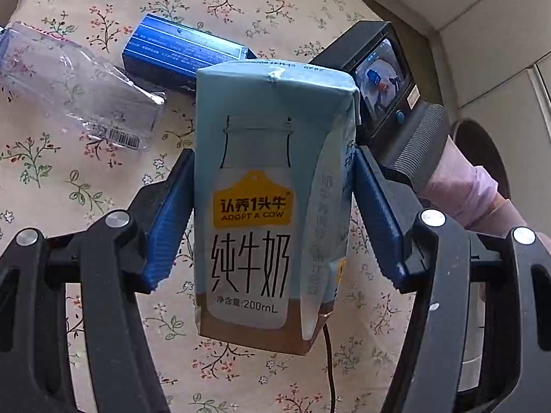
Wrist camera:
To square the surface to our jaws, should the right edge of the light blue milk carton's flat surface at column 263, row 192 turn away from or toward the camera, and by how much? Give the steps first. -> Normal (right, down, forward): x=-0.12, y=0.23, z=-0.97
Line between the fingertips: x=1.00, y=0.00, z=0.01
Result: Turn it away from the camera by 8°
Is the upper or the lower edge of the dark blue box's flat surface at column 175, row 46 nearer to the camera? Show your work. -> Normal (right, down, forward): x=0.41, y=-0.17, z=-0.90
Result: Lower
